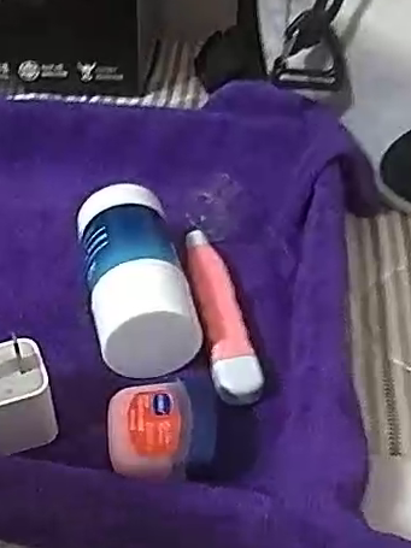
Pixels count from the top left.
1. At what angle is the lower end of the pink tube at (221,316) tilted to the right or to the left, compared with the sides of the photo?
Right by 17°
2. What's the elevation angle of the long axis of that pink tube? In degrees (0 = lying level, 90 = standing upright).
1°
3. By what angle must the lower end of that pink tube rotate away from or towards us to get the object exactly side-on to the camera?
Turn it away from us by 43°
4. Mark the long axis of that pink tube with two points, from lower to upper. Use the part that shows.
(247,404) and (194,229)
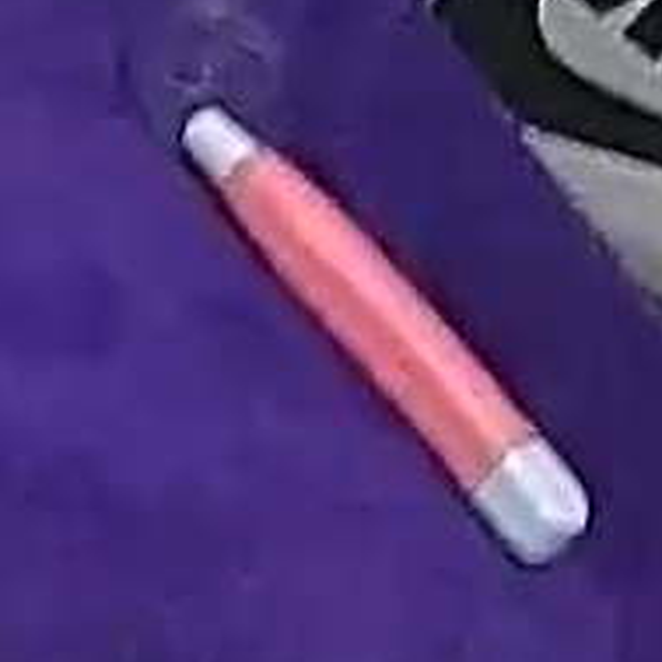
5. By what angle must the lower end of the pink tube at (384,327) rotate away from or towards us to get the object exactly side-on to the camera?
Turn it away from us by 18°
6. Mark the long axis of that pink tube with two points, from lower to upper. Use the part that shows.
(569,548) and (187,117)
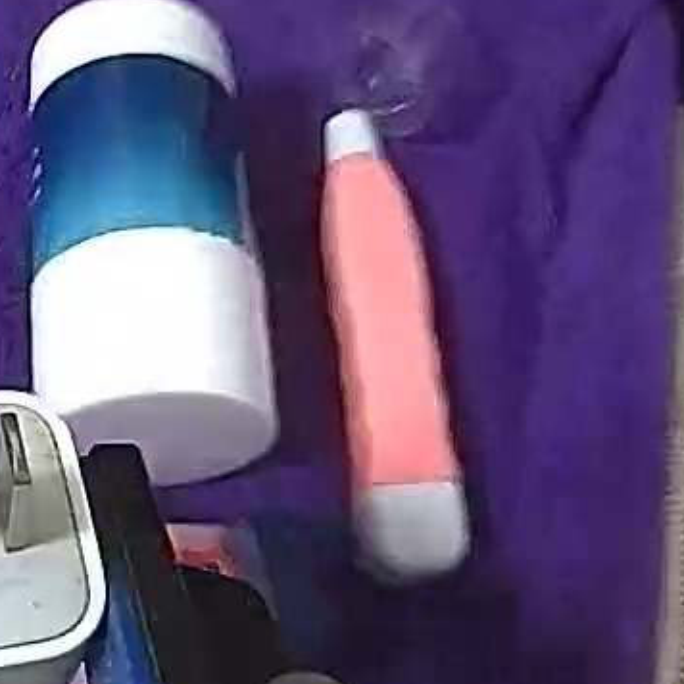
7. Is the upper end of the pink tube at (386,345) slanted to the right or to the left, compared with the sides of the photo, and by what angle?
Left by 8°
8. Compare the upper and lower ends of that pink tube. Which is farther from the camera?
Upper
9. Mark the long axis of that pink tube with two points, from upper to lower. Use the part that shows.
(346,111) and (416,580)
